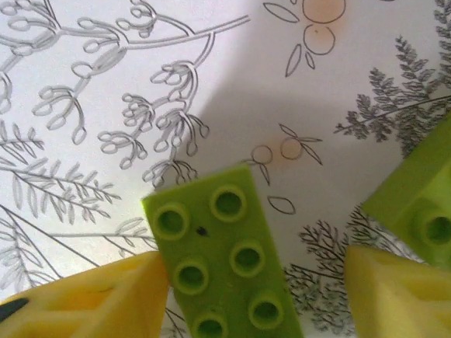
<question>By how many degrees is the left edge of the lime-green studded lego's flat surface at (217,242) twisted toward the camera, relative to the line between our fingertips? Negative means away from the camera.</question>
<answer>0</answer>
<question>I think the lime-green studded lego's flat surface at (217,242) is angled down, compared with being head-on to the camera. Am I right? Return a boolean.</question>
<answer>true</answer>
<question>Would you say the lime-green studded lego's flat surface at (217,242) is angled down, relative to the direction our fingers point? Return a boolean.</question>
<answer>false</answer>
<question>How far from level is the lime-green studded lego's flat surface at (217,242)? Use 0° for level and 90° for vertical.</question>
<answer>3 degrees</answer>
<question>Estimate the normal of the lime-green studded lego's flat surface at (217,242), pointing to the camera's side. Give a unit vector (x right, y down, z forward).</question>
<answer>(-0.10, 0.17, -0.98)</answer>
